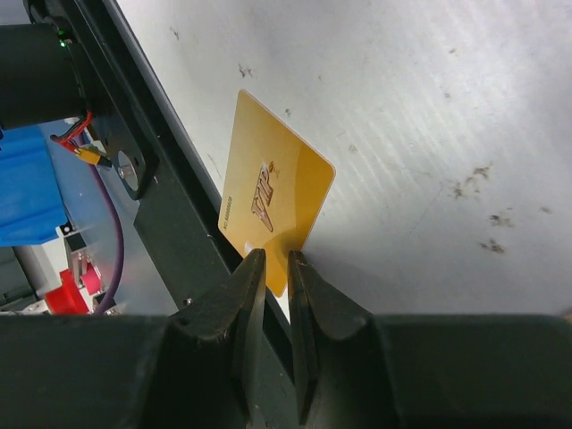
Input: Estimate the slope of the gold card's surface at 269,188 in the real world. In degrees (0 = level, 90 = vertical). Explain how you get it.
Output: Normal (right, down, forward): x=-0.73, y=0.36, z=-0.58
Up: x=-0.73, y=0.36, z=-0.58
Result: 0°
